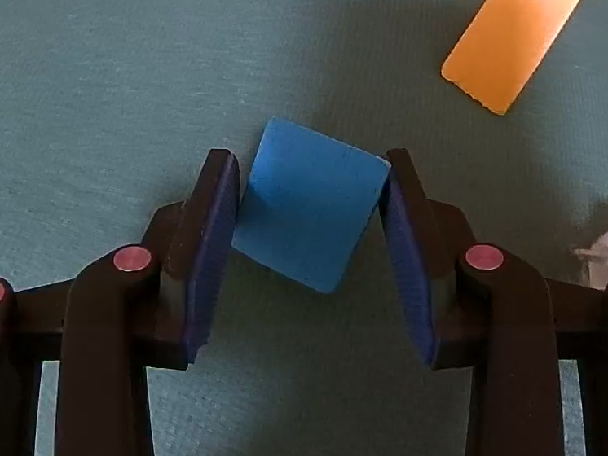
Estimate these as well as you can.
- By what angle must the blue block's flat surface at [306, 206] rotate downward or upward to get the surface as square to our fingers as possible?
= Turn it 12 degrees down.
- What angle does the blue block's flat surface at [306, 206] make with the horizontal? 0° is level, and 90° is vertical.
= 52 degrees.
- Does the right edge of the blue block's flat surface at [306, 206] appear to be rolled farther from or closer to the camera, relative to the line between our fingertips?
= Closer.
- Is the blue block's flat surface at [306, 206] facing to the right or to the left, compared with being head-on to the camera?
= Left.
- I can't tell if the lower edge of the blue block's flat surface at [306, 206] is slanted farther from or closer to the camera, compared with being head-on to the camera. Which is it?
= Farther.
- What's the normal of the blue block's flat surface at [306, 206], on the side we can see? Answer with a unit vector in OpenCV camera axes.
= x=-0.34, y=0.41, z=-0.85
